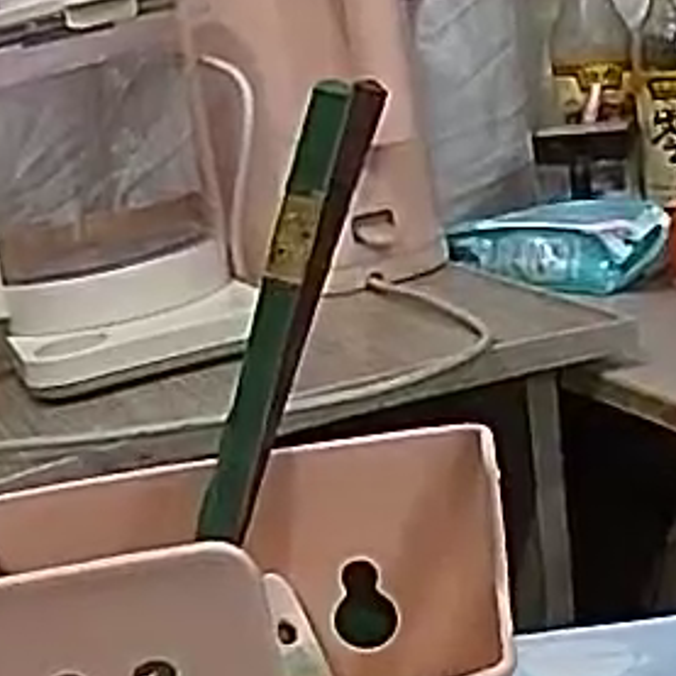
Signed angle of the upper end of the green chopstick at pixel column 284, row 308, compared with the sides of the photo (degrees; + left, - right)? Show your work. Ends: upper column 354, row 77; lower column 221, row 542
Result: -16
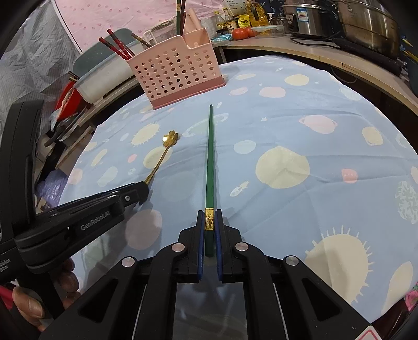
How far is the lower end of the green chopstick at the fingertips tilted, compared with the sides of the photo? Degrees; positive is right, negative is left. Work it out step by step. Ends: lower column 209, row 256; upper column 211, row 104
Result: -1
